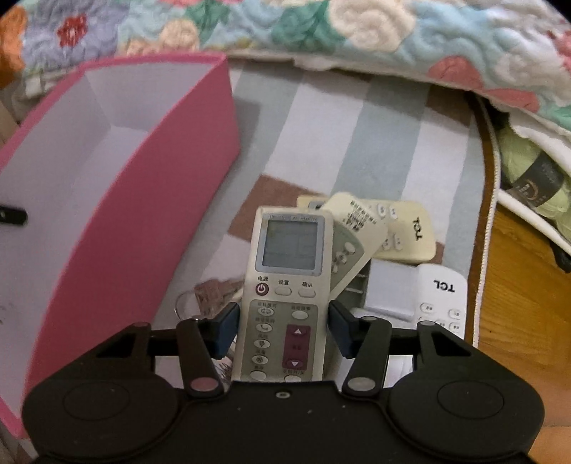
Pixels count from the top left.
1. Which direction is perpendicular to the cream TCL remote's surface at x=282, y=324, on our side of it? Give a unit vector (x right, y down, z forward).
(-0.06, -0.30, -0.95)
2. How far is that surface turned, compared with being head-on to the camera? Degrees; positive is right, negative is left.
-4
